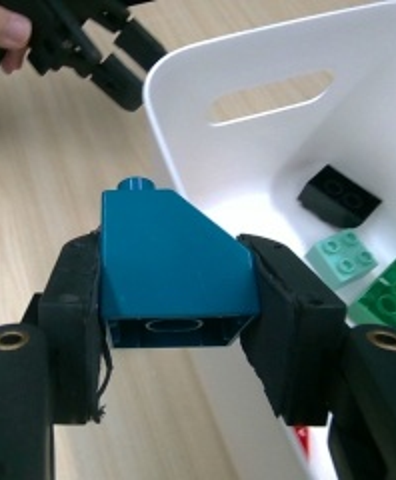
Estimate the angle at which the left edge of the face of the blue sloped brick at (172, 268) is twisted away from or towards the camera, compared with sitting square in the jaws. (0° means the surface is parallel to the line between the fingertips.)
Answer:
0°
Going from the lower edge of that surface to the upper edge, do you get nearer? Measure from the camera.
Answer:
no
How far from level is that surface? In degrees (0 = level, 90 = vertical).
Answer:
12°
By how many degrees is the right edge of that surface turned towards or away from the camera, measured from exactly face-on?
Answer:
6° away from the camera
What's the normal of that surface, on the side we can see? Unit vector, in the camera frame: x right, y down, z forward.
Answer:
(0.12, -0.64, -0.76)
